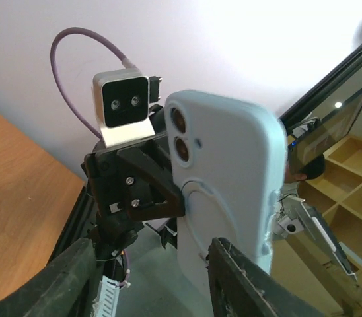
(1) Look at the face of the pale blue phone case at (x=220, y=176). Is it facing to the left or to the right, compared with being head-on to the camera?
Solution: left
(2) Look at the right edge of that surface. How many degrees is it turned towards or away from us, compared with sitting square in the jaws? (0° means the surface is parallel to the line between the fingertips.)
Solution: 60° towards
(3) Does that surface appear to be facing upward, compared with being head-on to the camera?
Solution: no
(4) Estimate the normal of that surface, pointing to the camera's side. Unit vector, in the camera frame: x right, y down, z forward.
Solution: x=-0.82, y=0.29, z=-0.50
